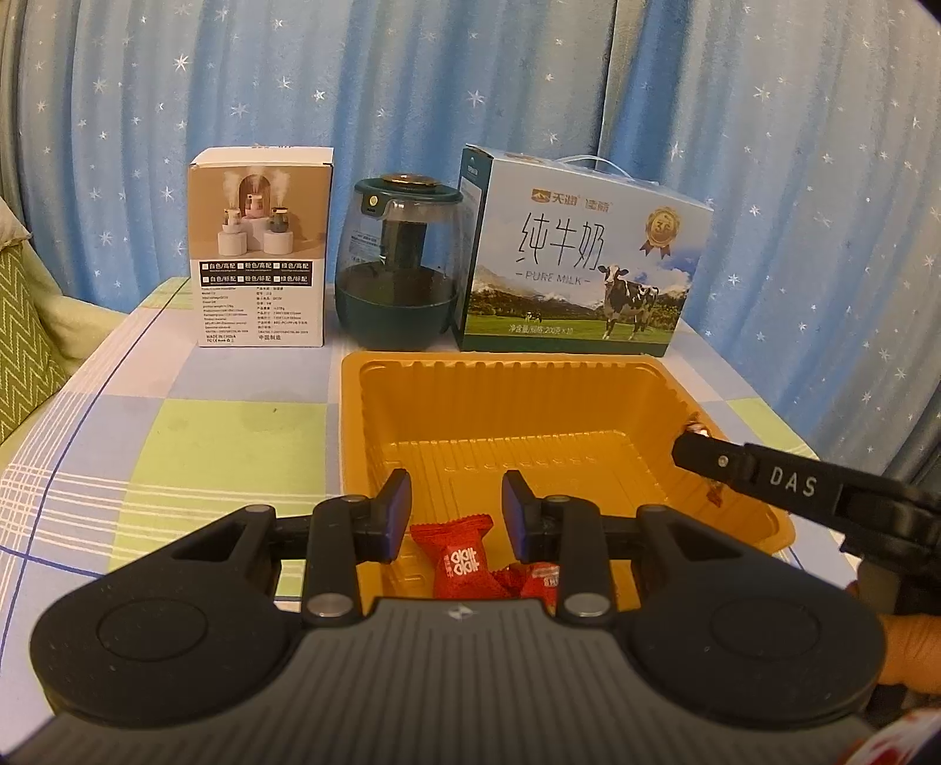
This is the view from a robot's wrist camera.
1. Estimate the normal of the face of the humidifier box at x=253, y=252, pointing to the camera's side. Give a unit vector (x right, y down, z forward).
[0.27, 0.56, -0.78]
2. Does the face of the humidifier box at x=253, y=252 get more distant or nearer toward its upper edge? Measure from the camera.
nearer
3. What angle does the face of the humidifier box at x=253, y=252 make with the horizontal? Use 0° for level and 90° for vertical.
87°
